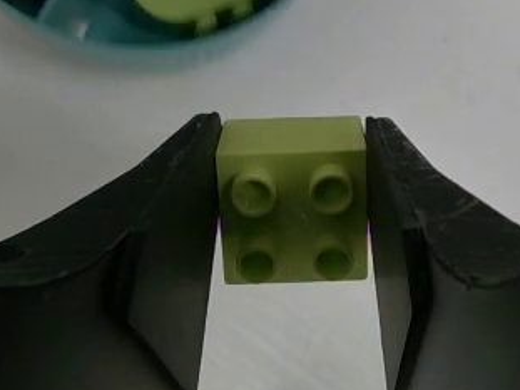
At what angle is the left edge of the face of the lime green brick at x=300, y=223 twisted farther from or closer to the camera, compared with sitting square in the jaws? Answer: Closer by 1 degree.
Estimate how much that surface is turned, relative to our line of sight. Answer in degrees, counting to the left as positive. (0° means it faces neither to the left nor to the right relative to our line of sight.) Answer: 0
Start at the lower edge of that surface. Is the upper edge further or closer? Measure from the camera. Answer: Closer.
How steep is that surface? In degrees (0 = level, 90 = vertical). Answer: 28 degrees.
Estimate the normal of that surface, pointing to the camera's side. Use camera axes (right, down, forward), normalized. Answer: (-0.06, 0.46, -0.89)
